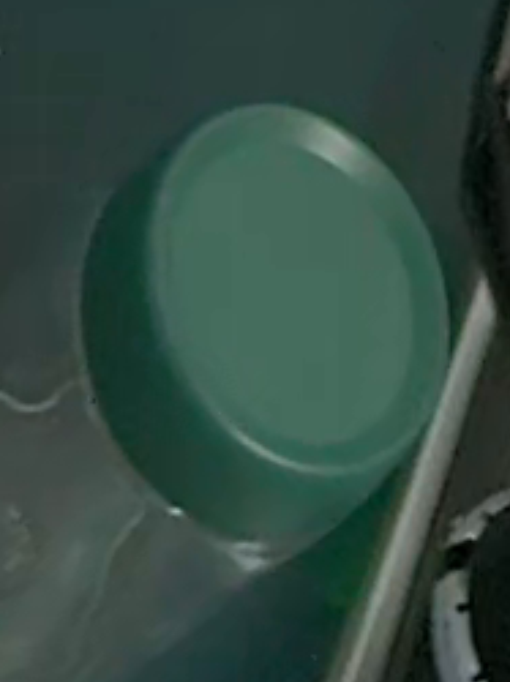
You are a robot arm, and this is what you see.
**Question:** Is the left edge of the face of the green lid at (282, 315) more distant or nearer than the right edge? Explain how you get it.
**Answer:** Normal (right, down, forward): (0.59, -0.39, -0.71)
Result: nearer

